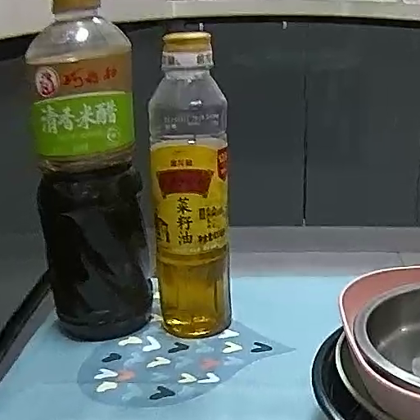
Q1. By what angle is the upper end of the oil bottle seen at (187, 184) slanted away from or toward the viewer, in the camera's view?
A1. Toward the viewer by 14°

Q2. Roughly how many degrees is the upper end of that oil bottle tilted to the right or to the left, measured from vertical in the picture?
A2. To the left by 3°

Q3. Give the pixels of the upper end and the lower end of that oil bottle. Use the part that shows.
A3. (183, 32) and (198, 337)

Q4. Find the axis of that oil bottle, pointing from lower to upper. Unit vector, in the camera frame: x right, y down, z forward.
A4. x=-0.05, y=-0.96, z=-0.26

